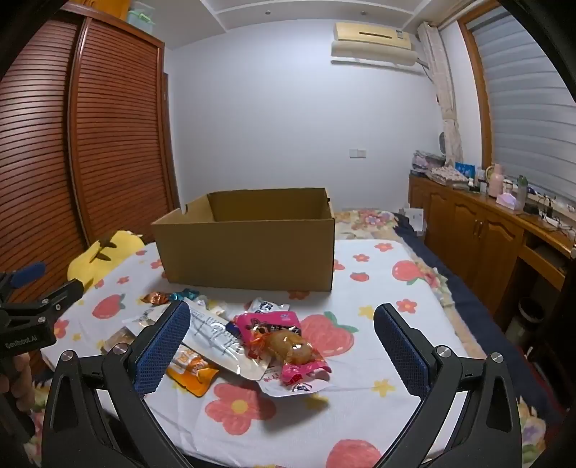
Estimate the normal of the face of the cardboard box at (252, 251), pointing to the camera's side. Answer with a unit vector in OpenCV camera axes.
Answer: x=-0.10, y=0.42, z=-0.90
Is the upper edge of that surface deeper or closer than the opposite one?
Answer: closer
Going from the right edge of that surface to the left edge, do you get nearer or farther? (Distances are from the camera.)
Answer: farther
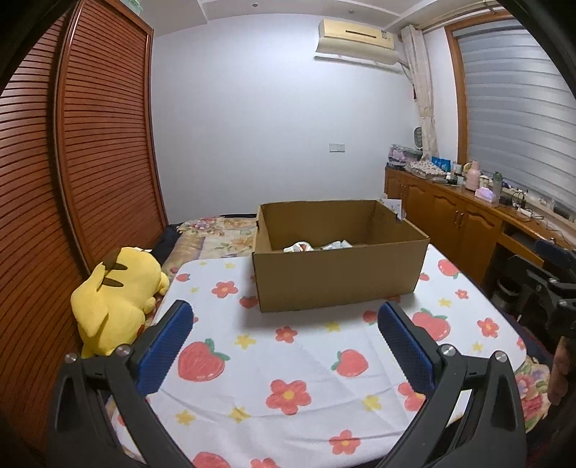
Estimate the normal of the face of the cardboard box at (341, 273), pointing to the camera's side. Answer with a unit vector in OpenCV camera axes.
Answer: x=0.09, y=0.46, z=-0.88
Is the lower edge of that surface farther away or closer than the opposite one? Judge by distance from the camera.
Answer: farther away
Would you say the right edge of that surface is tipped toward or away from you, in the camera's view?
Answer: away
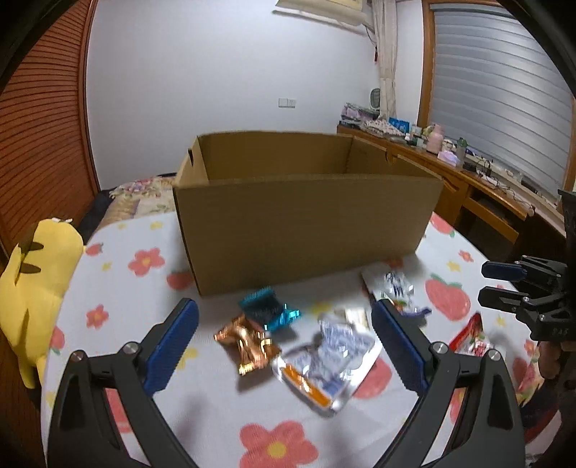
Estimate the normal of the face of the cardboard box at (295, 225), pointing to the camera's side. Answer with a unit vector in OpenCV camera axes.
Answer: x=0.31, y=0.60, z=-0.74
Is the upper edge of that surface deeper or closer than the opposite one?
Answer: closer
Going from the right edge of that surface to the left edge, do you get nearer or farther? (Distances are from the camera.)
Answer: nearer
